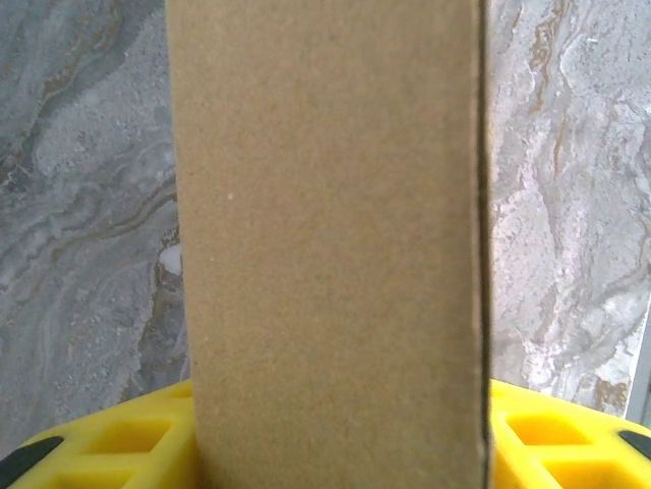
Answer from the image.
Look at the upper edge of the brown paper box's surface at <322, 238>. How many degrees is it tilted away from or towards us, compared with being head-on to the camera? towards by 6 degrees
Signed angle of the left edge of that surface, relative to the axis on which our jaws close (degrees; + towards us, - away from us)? -8
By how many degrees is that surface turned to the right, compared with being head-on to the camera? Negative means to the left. -10
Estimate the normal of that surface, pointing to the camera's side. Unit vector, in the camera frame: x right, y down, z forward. [-0.17, 0.12, -0.98]
